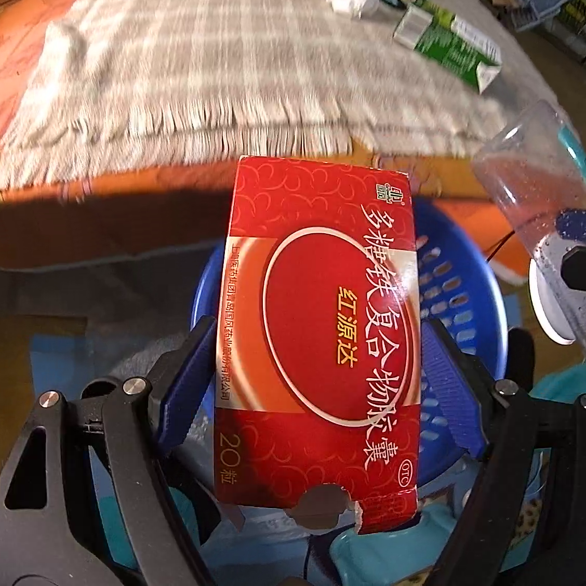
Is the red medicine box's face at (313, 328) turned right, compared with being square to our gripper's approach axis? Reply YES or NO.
YES
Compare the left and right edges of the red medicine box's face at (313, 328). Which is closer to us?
Left
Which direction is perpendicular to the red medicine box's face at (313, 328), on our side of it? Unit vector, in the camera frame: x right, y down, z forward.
x=0.10, y=-0.21, z=-0.97
